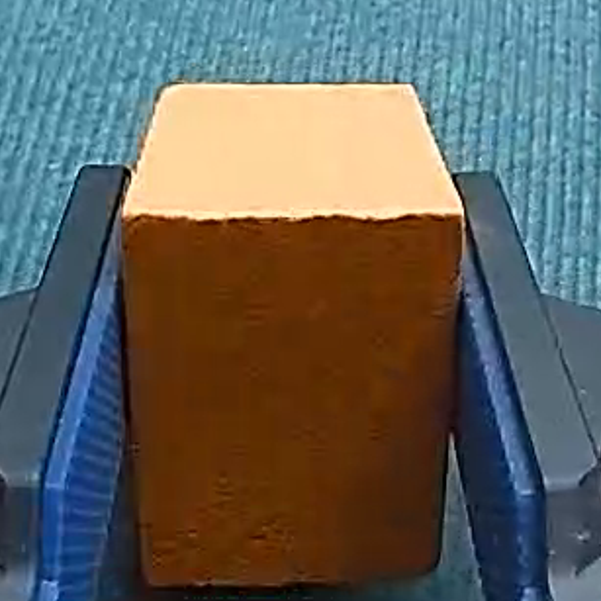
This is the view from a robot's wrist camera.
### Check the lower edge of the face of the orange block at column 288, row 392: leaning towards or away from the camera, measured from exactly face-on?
Away from the camera.

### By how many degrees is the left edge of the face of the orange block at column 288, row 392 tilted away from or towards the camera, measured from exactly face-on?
Towards the camera by 2 degrees.

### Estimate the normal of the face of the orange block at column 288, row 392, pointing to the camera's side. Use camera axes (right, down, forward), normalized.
(0.04, 0.44, -0.90)

